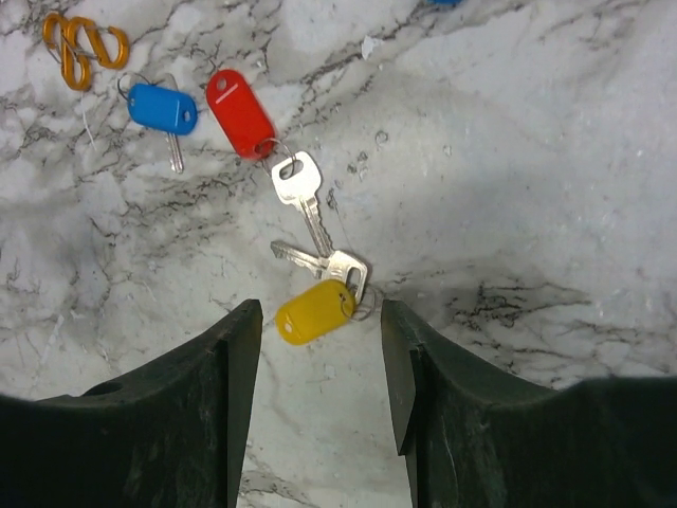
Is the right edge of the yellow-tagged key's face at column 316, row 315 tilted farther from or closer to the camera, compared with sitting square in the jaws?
closer
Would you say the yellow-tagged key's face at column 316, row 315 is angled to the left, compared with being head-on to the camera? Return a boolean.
true
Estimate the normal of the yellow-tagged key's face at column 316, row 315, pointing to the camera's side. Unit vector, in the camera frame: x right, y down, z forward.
(-0.50, 0.15, -0.86)
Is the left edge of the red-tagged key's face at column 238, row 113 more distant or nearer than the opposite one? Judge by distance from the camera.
more distant
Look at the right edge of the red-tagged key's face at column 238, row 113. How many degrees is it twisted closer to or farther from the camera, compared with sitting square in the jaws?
closer by 21°
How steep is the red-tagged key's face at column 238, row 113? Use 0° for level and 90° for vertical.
9°
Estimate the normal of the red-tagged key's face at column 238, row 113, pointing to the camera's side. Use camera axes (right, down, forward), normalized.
(-0.35, 0.06, -0.94)
